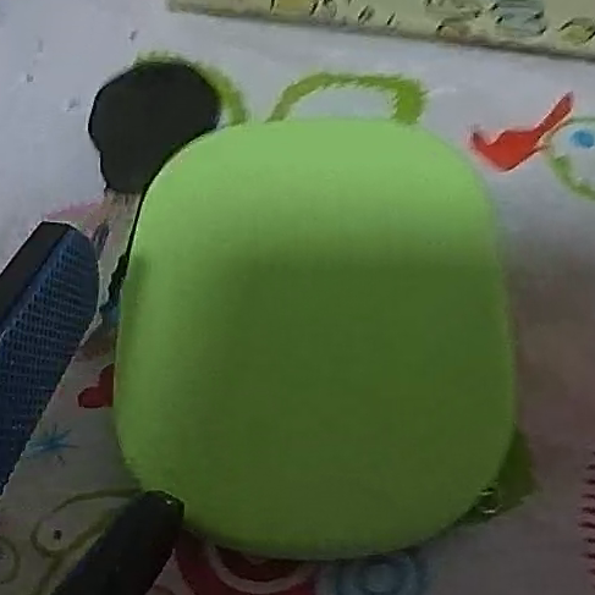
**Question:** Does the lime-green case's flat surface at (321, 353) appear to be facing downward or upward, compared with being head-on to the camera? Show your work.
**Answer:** Normal (right, down, forward): x=-0.09, y=-0.41, z=-0.91
Result: up

